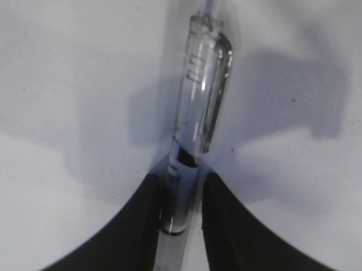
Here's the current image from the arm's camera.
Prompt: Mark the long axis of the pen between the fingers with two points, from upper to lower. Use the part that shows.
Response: <219, 0> and <171, 235>

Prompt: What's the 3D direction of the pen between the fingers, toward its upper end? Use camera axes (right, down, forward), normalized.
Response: x=0.17, y=-0.89, z=-0.42

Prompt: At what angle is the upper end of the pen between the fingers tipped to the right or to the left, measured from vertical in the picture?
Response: Right by 12°

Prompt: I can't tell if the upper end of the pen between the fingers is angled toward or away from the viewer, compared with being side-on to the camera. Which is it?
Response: Toward

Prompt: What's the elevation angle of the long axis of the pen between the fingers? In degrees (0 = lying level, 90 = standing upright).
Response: 2°

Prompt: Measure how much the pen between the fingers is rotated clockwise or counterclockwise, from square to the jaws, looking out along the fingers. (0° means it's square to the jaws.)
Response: CW by 9°

